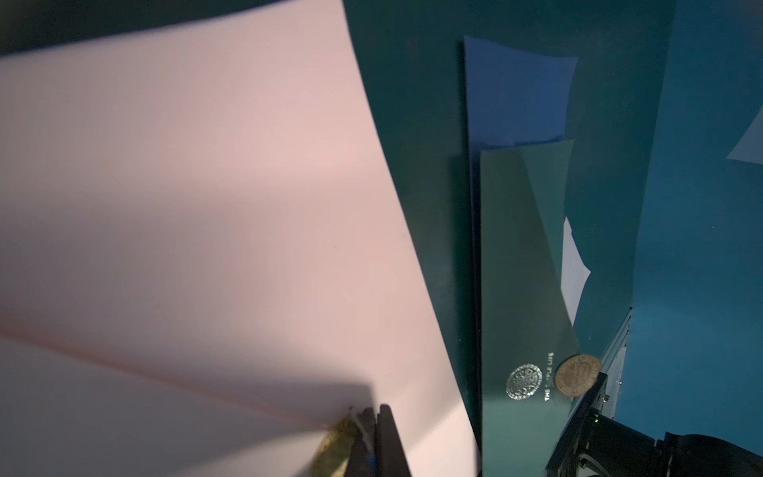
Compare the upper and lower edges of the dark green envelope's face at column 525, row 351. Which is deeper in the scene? the lower edge
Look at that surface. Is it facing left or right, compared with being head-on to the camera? right
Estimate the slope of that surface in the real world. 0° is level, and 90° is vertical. 33°
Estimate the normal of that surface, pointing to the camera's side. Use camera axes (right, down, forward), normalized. [0.12, 0.24, -0.96]
